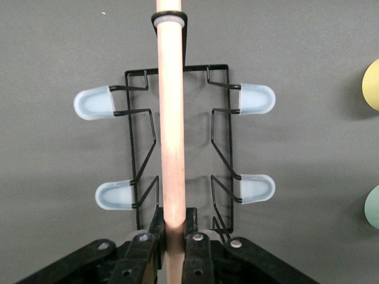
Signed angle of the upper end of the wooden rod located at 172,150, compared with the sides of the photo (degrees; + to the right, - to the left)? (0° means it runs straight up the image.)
-1

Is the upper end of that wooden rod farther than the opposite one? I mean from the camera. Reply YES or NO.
NO

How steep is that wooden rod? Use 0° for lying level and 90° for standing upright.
1°

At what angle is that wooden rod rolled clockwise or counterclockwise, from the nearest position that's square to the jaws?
0°

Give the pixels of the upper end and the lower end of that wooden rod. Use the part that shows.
169,21 and 176,283

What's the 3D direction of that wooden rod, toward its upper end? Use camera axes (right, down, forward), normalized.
(-0.02, -0.99, -0.12)

